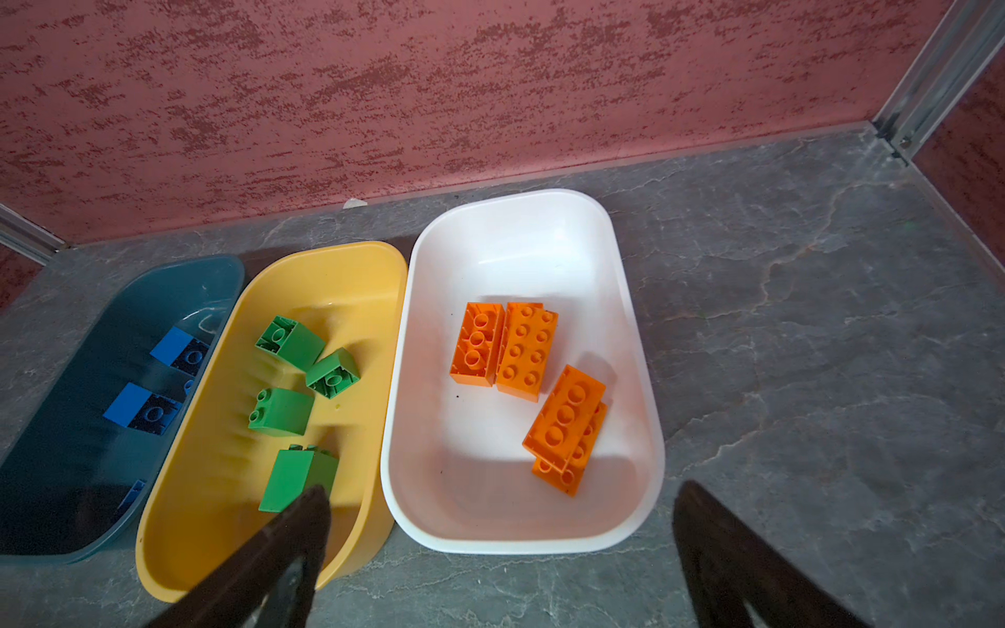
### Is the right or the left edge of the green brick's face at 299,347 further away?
right

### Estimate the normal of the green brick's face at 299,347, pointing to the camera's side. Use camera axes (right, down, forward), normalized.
x=0.89, y=0.20, z=-0.40

